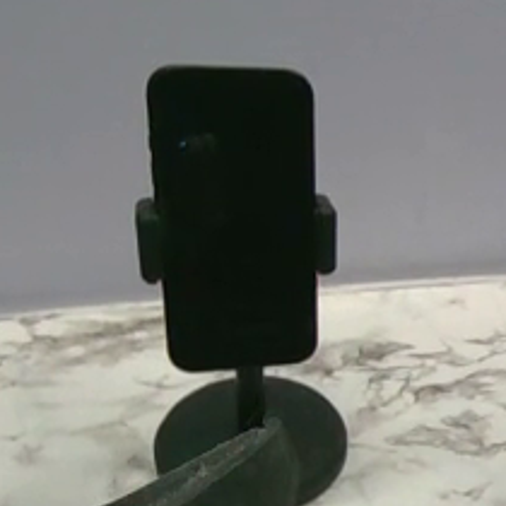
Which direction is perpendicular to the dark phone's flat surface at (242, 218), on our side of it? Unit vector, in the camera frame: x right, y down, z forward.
[0.05, 0.34, -0.94]

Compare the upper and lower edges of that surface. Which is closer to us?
the upper edge

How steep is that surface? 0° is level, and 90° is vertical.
77°

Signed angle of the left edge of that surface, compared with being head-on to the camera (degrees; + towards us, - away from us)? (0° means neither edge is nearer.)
2

